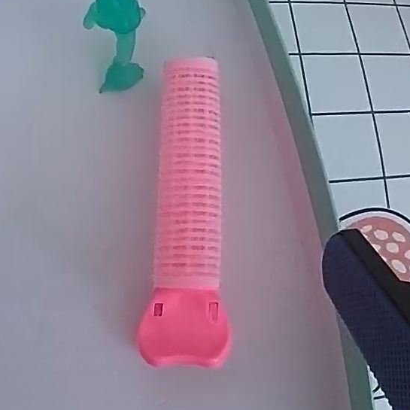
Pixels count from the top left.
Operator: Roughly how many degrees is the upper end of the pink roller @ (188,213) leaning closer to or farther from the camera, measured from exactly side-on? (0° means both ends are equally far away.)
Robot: 18° farther
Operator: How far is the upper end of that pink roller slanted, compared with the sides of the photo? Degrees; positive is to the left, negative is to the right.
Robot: -2
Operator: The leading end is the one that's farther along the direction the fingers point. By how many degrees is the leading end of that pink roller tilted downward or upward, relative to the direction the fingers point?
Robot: 45° up
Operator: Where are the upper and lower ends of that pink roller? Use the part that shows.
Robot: (191,58) and (180,367)
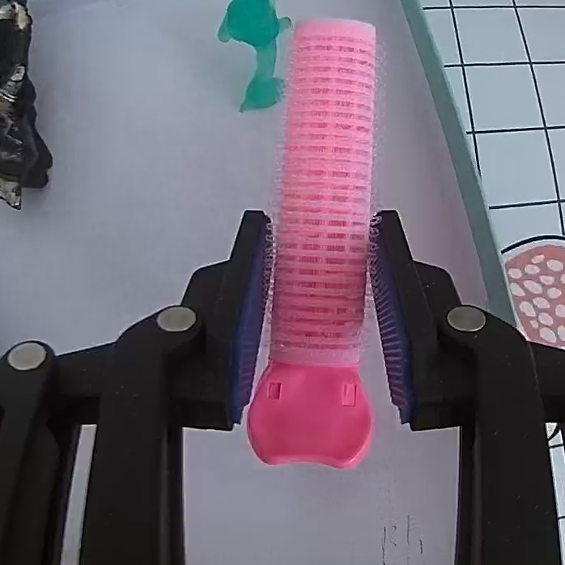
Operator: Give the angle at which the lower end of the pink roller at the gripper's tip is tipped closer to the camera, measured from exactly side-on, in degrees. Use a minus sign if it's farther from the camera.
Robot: -6
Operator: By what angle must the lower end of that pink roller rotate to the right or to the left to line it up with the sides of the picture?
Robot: turn it 3° right
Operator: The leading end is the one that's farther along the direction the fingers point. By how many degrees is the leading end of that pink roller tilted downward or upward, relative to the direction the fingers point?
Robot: 63° up
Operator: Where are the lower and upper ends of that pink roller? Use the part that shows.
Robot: (311,466) and (333,19)
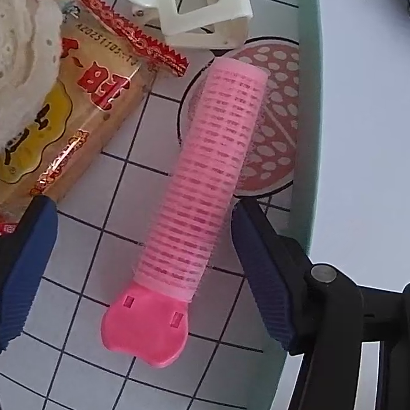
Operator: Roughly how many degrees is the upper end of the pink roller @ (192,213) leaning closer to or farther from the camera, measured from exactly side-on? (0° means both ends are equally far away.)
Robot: 0°
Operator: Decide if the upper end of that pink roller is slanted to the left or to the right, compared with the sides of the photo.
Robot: right
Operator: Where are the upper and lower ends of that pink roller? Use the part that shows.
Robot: (245,63) and (128,357)
